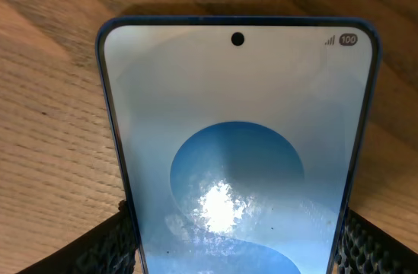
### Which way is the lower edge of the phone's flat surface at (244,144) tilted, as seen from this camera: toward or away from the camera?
Away

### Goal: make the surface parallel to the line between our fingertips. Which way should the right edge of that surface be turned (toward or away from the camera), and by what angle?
0°

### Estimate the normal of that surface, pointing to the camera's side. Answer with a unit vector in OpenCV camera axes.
x=-0.11, y=0.37, z=-0.92

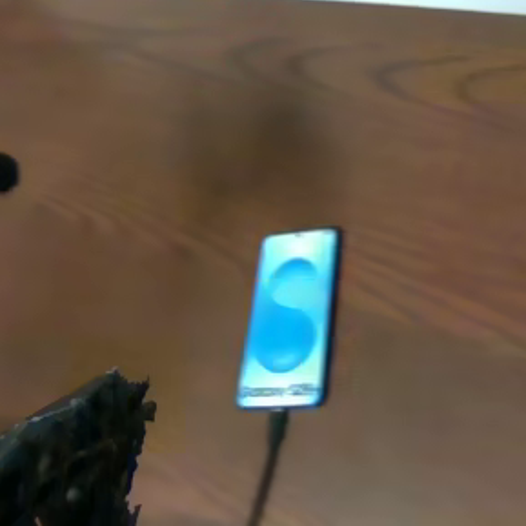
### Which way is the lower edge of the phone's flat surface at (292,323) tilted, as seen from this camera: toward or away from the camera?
Toward

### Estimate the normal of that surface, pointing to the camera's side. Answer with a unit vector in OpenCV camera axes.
x=-0.46, y=-0.41, z=-0.78

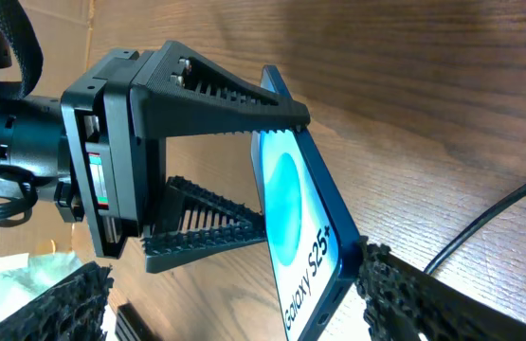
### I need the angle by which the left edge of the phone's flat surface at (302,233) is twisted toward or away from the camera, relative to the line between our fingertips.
84° away

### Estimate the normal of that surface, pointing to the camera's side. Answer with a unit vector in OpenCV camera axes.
x=-0.97, y=0.00, z=-0.23

